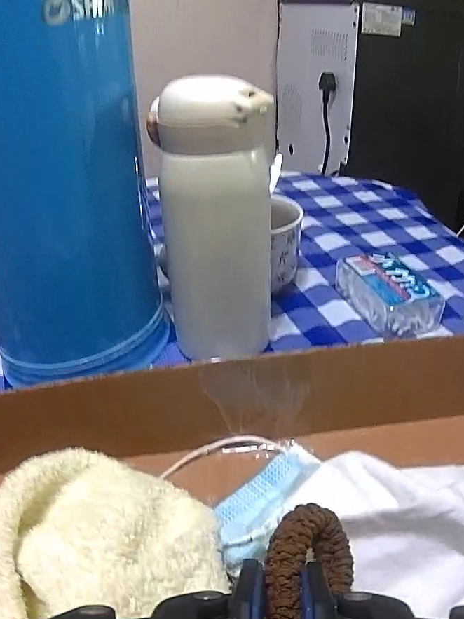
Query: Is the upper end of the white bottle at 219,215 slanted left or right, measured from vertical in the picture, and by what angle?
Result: Left by 1°
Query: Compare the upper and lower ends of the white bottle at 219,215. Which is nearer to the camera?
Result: The upper end
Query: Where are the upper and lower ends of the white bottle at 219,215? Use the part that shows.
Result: 218,75 and 223,357
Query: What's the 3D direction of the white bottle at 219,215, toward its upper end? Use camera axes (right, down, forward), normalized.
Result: x=-0.02, y=-0.83, z=-0.55
